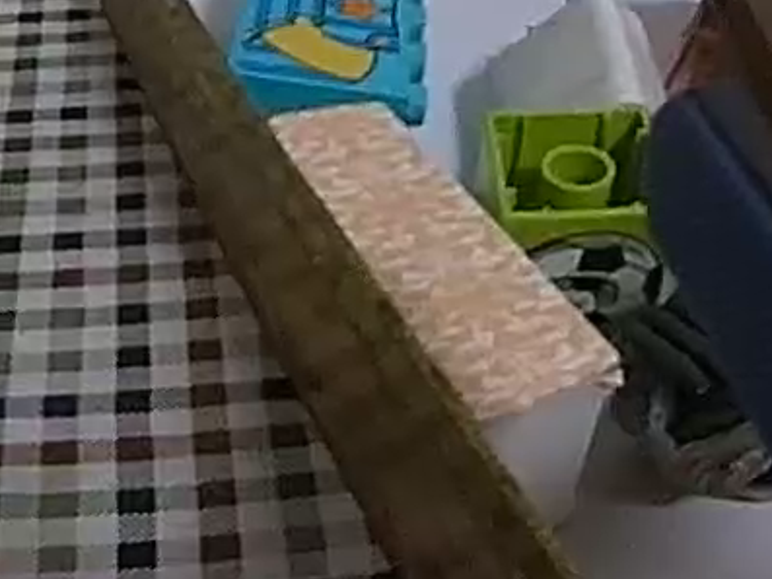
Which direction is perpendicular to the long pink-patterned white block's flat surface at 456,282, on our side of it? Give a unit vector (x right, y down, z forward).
(0.06, -0.72, -0.69)
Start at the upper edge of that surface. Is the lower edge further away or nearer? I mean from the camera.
nearer
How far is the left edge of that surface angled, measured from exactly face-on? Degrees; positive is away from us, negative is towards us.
-7
